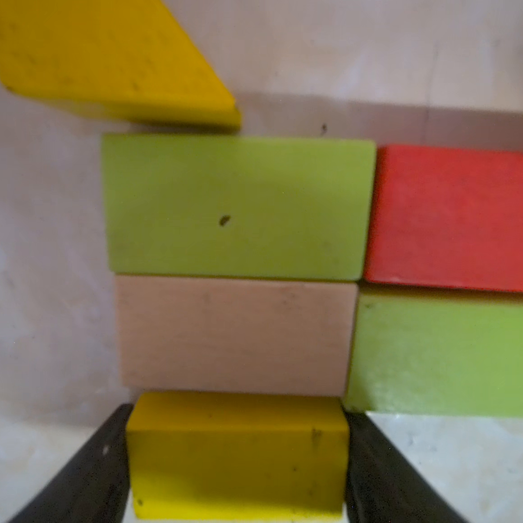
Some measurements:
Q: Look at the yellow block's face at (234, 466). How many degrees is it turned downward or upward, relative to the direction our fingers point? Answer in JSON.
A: {"direction": "up", "degrees": 15}
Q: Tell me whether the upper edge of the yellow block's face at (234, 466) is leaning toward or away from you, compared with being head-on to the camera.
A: Toward
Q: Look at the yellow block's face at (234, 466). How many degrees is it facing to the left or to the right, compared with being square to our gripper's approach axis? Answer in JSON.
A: {"direction": "left", "degrees": 1}
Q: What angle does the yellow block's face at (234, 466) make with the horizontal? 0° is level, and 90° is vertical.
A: 2 degrees
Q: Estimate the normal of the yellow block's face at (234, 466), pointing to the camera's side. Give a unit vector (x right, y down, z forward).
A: x=0.06, y=0.24, z=-0.97
